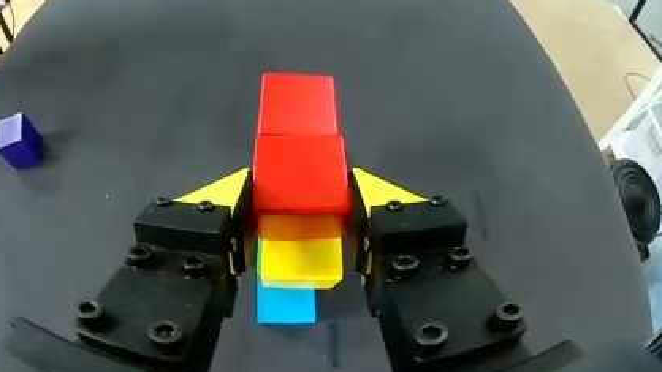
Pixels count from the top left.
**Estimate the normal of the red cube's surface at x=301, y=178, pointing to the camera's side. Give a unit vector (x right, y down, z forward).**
(0.06, -0.42, -0.91)

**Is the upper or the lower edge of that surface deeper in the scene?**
The upper edge.

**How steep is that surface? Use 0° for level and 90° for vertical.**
4 degrees.

